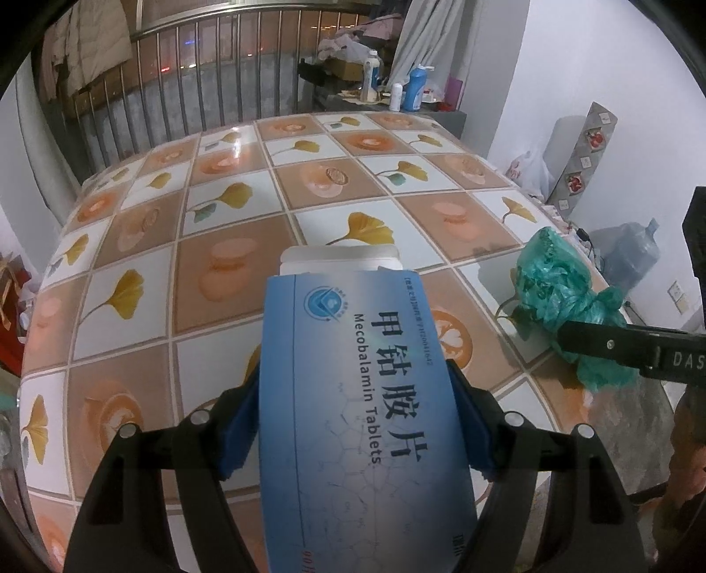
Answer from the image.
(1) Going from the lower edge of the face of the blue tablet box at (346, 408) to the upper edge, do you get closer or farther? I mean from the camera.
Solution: farther
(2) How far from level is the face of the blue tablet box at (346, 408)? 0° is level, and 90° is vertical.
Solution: 1 degree
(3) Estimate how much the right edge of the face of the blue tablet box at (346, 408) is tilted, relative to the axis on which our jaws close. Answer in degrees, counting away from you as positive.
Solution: 3
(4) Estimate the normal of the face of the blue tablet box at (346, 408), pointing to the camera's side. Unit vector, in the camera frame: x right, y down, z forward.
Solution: x=0.08, y=-0.62, z=-0.78
